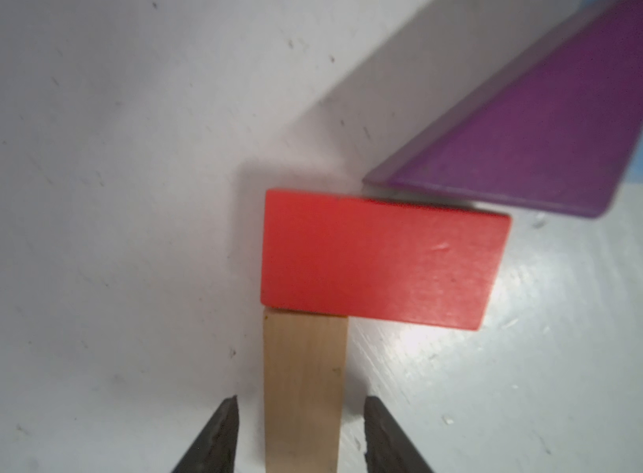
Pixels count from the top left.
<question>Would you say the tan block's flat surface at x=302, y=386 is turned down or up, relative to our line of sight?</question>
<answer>down</answer>
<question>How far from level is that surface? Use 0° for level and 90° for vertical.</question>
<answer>1°</answer>
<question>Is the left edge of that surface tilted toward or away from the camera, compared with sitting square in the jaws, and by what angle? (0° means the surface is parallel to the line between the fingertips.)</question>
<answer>away by 5°</answer>
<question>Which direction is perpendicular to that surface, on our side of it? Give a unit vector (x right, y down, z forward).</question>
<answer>[0.06, 0.23, -0.97]</answer>
